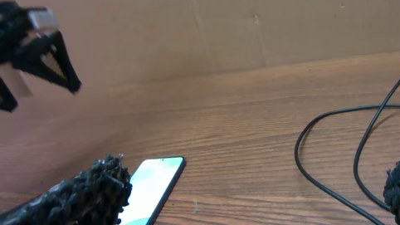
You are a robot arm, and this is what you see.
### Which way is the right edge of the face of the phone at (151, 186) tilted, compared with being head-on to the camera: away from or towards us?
towards

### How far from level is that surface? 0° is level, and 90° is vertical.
2°

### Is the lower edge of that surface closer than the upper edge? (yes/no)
yes

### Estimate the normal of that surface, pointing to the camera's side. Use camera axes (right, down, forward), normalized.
[-0.35, -0.81, -0.47]

